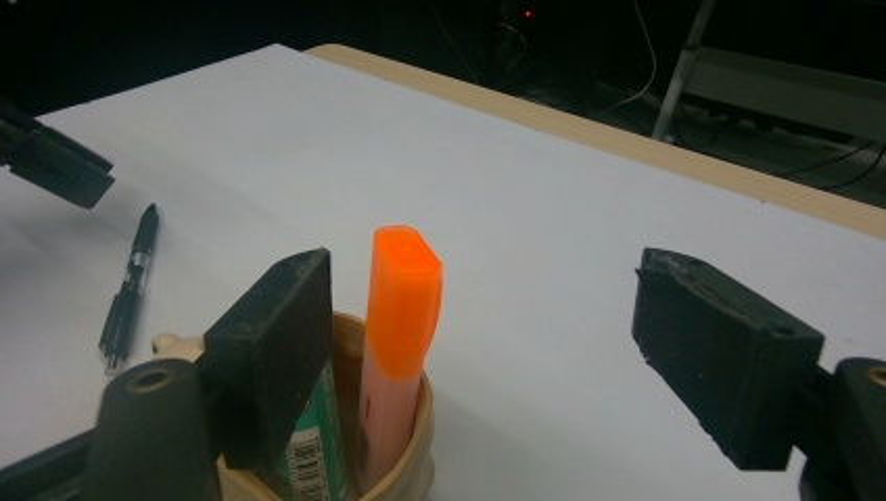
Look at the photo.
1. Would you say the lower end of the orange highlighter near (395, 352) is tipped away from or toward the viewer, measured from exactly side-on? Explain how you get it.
Ends: lower (374, 492); upper (414, 227)
Axis, upper to lower (right, down, forward): [-0.16, 0.84, 0.51]
Result: away from the viewer
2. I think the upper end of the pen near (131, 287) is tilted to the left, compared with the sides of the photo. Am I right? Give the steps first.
Ends: upper (155, 206); lower (105, 374)
Result: no
